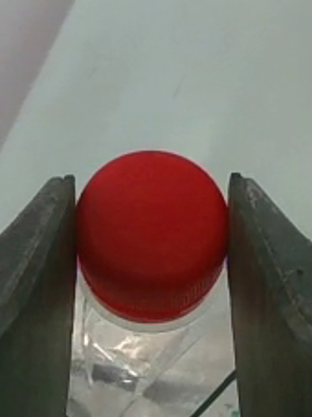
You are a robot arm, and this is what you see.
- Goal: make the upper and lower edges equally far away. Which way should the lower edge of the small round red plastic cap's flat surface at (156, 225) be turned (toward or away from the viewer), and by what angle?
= Turn it 15° away from the viewer.
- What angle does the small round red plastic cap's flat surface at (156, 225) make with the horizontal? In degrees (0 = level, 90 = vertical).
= 44°.
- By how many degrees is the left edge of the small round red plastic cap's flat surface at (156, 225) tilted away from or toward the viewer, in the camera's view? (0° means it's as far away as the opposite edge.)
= 2° toward the viewer.
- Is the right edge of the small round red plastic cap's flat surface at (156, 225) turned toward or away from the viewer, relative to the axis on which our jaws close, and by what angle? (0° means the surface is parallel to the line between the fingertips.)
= 2° away from the viewer.
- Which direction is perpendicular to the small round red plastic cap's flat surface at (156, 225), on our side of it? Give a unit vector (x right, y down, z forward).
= [0.02, -0.29, -0.96]
